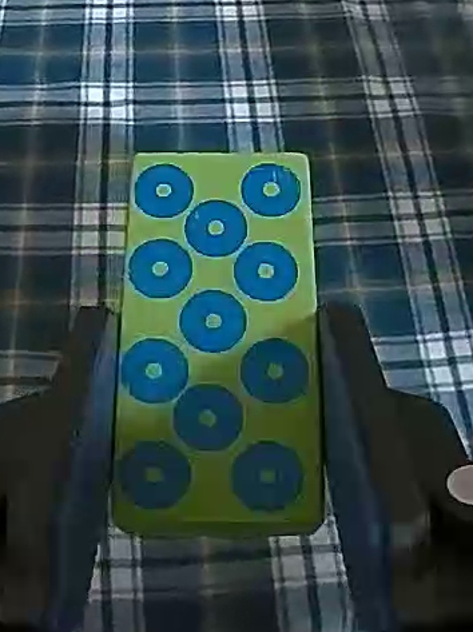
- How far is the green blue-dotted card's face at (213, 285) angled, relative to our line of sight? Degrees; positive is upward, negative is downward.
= 22
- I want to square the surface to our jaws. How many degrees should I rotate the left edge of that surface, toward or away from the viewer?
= turn it away from the viewer by 1 deg
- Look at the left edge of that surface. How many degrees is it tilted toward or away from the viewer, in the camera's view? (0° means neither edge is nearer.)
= toward by 1 deg
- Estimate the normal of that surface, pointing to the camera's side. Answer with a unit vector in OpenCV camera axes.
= [0.04, -0.33, -0.94]
